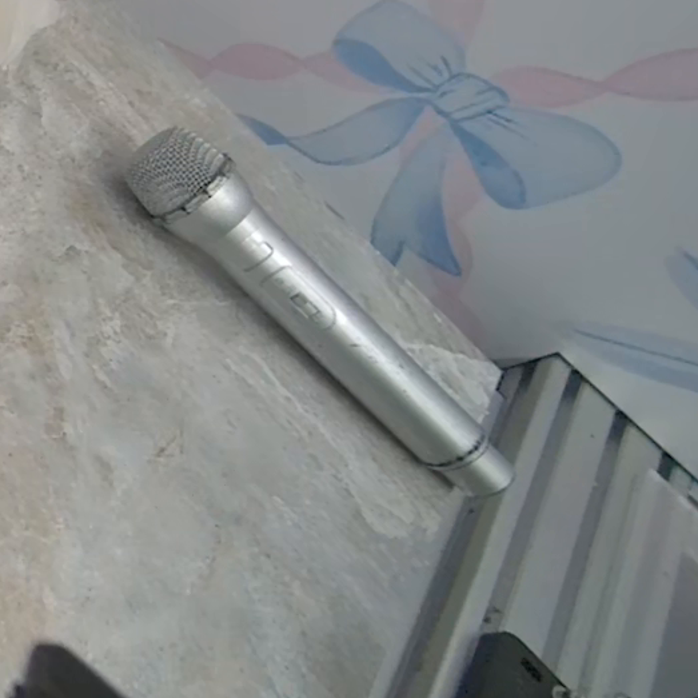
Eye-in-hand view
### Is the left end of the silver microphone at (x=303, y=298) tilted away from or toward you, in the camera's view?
Toward.

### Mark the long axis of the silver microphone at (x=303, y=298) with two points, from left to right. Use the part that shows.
(x=146, y=143) and (x=498, y=490)

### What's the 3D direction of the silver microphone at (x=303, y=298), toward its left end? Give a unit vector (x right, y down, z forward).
x=-0.57, y=-0.69, z=-0.45

